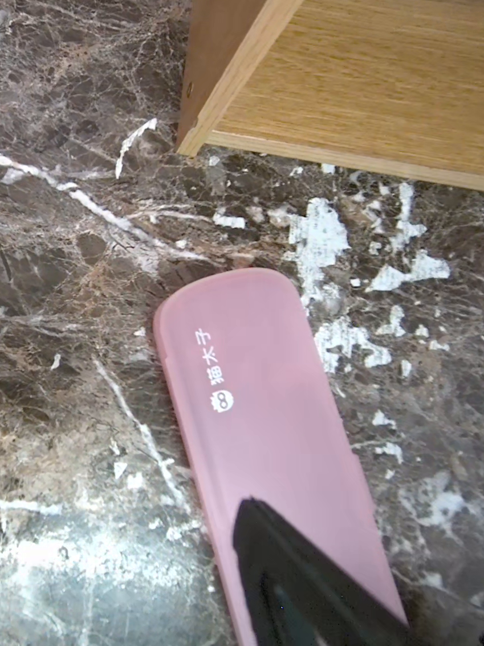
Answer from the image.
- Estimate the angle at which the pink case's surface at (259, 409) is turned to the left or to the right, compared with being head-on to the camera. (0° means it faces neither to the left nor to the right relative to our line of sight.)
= 28 degrees right.
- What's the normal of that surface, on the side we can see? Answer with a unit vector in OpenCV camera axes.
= (0.45, -0.13, -0.88)
